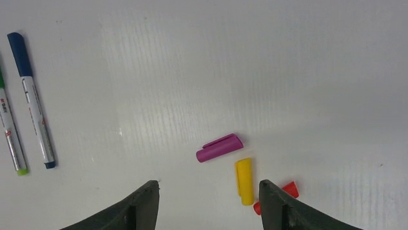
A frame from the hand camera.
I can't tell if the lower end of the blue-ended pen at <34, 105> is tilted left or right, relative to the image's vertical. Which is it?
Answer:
Right
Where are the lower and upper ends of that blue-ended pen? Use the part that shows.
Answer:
<51, 168> and <14, 32>
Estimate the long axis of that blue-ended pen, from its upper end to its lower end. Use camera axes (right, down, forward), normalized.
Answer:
x=0.14, y=0.99, z=0.03
